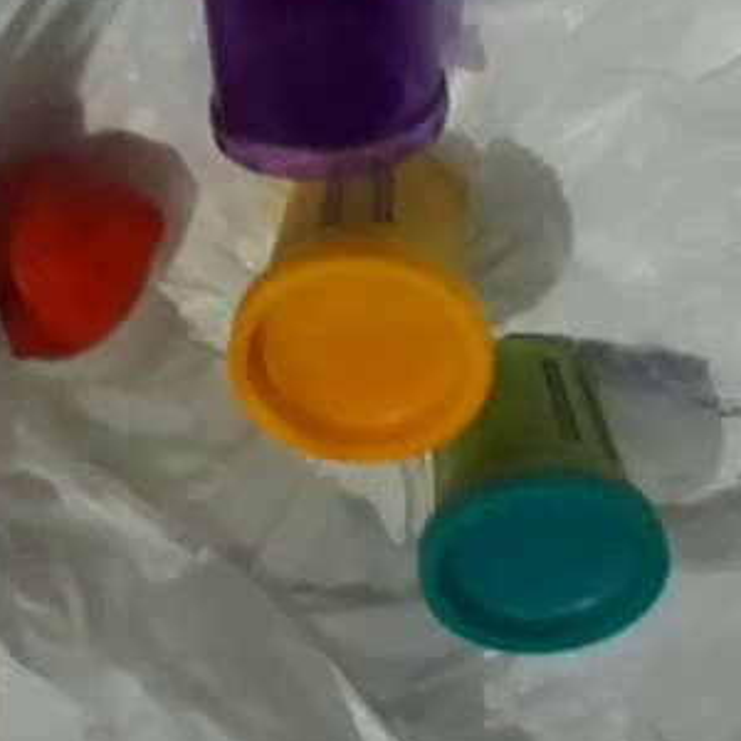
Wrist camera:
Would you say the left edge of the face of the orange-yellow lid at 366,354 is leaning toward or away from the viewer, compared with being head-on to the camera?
Away
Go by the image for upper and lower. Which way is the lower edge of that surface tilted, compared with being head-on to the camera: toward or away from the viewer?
Away
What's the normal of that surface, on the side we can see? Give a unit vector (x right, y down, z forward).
[-0.12, 0.62, -0.78]
